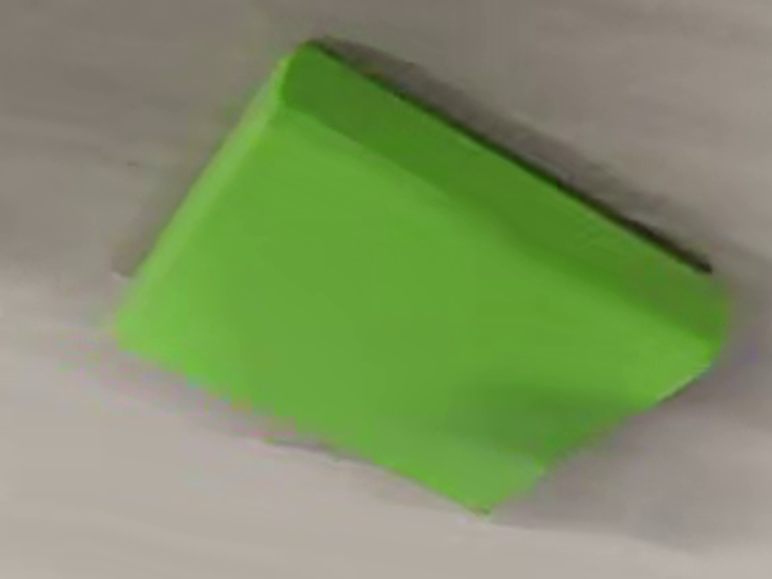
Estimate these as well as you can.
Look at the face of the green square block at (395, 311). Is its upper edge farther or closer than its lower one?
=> Closer.
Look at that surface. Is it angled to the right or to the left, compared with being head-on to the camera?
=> Left.
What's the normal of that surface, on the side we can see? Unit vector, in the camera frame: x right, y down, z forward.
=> (-0.24, 0.77, -0.59)
